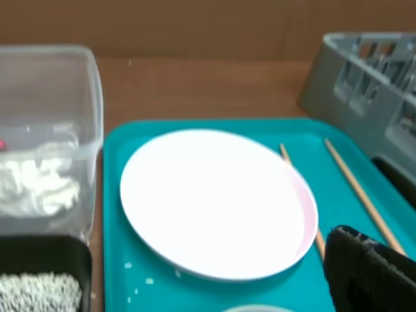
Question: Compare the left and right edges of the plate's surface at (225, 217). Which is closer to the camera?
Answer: Left.

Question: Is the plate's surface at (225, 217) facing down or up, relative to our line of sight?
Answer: Up.

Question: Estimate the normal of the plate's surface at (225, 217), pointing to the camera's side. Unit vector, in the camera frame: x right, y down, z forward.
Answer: [0.16, -0.75, -0.64]

